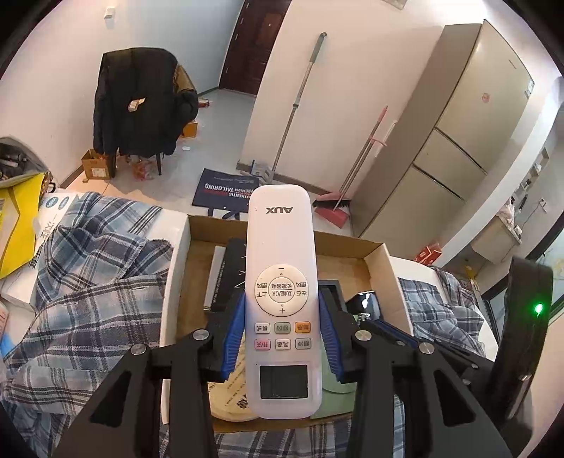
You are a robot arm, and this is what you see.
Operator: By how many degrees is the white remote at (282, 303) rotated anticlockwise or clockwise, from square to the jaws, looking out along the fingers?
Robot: 2° anticlockwise.
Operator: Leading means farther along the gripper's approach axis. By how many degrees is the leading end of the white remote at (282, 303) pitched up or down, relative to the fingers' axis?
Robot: 50° up.
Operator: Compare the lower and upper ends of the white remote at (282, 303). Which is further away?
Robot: The upper end.
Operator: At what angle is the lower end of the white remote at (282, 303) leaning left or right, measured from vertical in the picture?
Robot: 2° right.
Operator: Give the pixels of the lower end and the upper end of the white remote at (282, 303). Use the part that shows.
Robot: (286, 418) and (279, 184)
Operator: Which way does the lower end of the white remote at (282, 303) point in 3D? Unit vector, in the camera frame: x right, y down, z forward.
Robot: [0.03, 0.89, -0.45]
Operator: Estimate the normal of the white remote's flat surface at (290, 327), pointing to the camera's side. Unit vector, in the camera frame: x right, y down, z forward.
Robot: [0.00, -0.45, -0.89]
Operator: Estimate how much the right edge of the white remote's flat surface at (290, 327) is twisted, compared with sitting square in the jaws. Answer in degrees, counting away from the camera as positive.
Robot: -1
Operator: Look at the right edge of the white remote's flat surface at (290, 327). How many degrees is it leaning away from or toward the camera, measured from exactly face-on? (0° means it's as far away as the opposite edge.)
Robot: 2° away from the camera.
